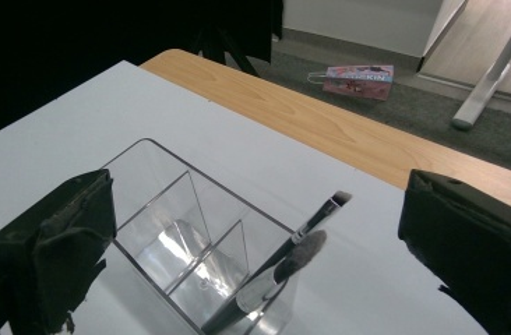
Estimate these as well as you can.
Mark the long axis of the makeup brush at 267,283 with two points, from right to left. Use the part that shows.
327,234 and 205,334
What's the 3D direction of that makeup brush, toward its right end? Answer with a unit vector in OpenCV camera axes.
x=0.41, y=-0.63, z=-0.66
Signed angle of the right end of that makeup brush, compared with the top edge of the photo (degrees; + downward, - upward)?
-39
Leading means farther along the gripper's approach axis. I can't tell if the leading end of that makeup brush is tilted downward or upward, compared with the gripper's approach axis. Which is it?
down
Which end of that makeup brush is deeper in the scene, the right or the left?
left
